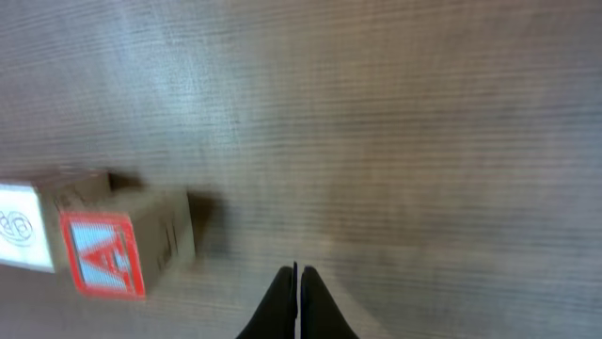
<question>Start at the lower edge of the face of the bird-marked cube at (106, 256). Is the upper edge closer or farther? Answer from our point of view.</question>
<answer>closer</answer>
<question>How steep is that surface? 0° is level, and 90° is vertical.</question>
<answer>5 deg</answer>
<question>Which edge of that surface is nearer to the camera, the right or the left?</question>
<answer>right</answer>
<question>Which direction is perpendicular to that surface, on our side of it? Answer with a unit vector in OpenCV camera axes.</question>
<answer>(-0.15, 0.22, -0.96)</answer>
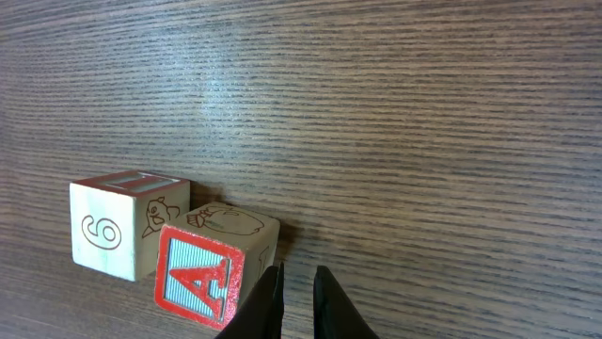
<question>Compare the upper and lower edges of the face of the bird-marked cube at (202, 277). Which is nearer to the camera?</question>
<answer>upper</answer>
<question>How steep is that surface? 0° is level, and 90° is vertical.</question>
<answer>2 deg</answer>
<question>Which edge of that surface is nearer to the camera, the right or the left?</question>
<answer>right</answer>
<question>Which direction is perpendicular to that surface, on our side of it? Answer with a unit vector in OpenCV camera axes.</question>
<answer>(-0.27, 0.10, -0.96)</answer>
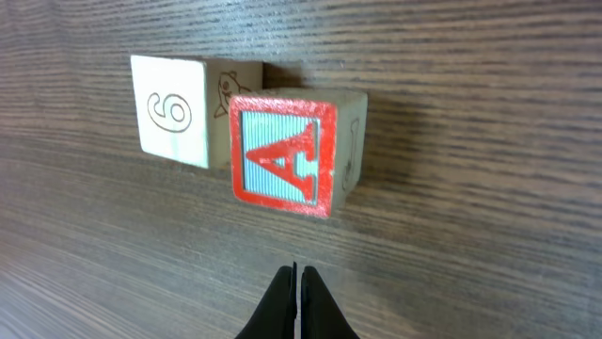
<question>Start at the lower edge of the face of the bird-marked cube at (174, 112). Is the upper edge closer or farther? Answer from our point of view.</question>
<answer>closer</answer>
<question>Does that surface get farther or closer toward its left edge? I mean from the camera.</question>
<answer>farther</answer>
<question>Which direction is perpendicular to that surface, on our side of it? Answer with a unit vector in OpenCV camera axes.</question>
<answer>(-0.40, 0.30, -0.86)</answer>
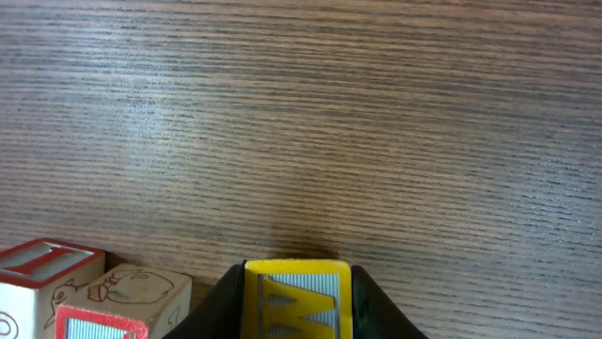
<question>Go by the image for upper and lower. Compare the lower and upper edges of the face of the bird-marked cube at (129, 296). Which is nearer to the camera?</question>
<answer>lower</answer>
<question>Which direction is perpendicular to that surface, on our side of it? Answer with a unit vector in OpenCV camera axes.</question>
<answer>(0.17, -0.98, -0.14)</answer>
